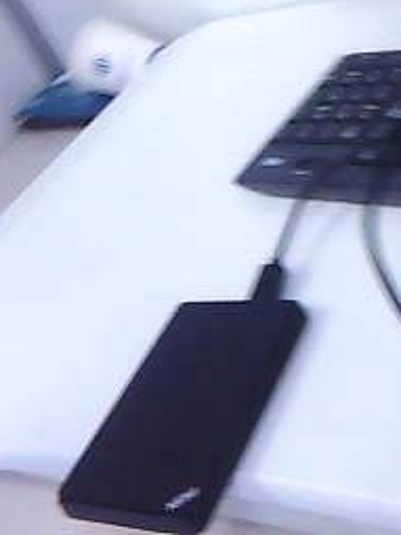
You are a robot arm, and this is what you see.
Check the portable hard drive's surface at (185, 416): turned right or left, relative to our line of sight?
left
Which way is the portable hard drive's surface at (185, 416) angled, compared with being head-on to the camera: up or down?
up
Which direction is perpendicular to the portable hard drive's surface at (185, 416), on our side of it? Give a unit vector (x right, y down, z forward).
[-0.47, -0.72, -0.51]
